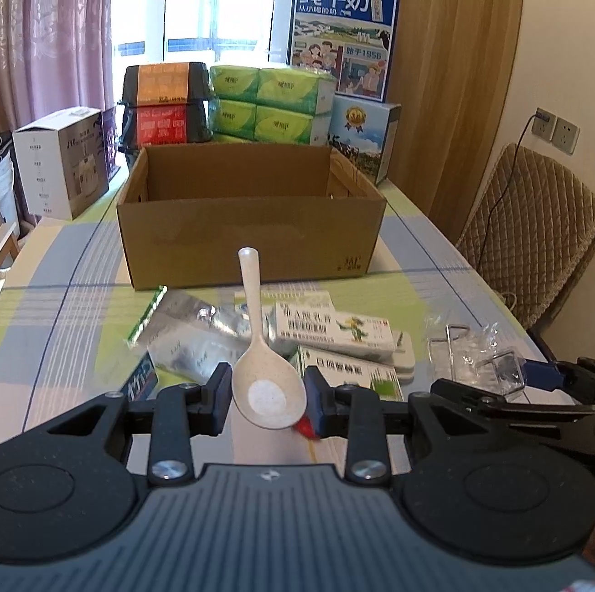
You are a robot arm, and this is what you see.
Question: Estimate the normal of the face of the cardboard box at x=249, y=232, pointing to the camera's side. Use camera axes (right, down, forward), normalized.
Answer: (0.24, 0.69, -0.68)

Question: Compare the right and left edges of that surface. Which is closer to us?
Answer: Left

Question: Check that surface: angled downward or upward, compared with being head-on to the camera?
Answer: Down

